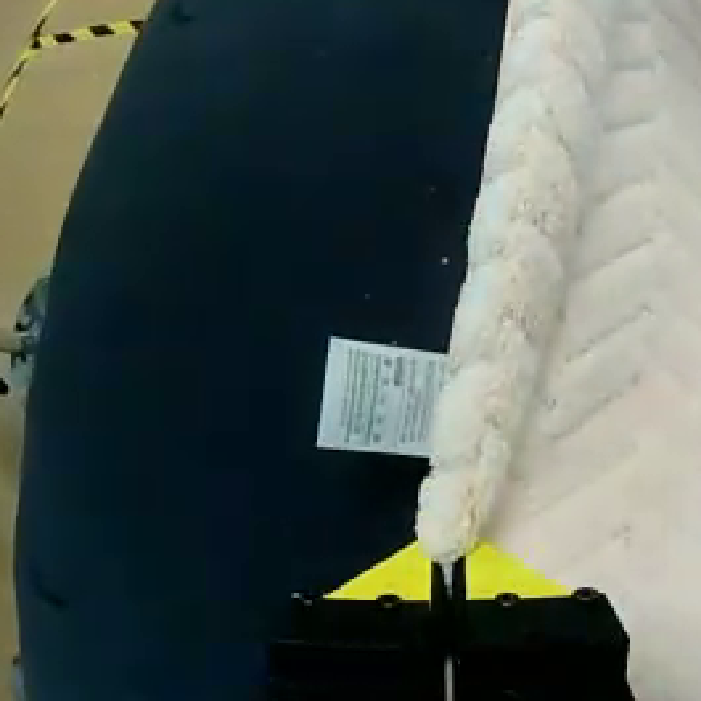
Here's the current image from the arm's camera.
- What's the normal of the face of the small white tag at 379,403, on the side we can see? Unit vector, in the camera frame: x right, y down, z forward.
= (-0.31, -0.11, -0.94)
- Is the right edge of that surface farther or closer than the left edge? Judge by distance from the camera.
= Closer
